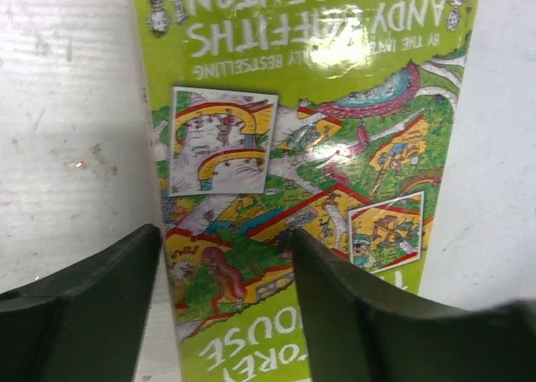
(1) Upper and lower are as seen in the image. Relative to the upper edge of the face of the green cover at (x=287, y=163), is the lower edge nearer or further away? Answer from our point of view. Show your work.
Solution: Normal (right, down, forward): (0.34, 0.37, -0.86)
Result: further away
